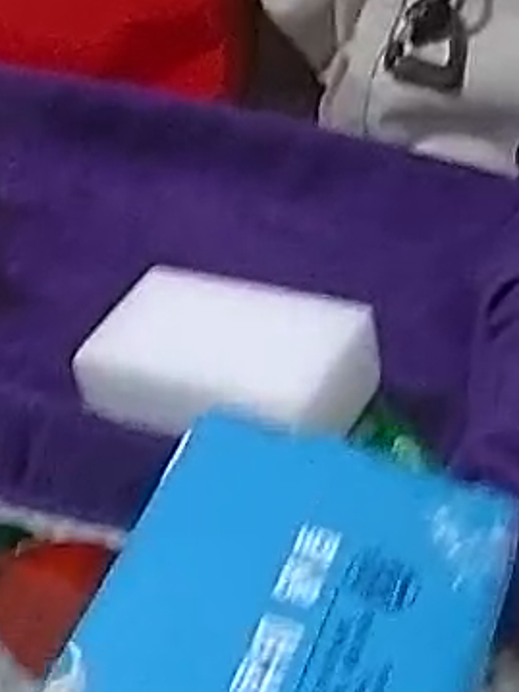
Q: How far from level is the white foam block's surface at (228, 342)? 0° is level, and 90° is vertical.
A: 15 degrees
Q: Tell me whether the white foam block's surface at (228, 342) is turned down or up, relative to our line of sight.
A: up
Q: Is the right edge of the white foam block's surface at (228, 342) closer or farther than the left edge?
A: closer
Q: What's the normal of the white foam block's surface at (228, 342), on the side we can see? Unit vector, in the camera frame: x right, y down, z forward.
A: x=-0.17, y=-0.76, z=-0.63
